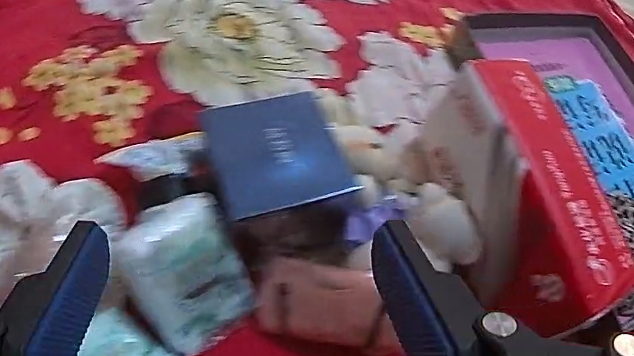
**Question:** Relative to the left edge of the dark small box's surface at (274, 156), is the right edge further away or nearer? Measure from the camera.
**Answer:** Further away

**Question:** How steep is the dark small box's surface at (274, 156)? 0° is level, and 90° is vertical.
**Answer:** 3 degrees

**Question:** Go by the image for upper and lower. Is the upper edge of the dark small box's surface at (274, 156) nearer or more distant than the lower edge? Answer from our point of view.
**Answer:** More distant

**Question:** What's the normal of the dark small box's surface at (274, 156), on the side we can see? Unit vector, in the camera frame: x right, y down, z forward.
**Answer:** x=0.20, y=-0.53, z=-0.83

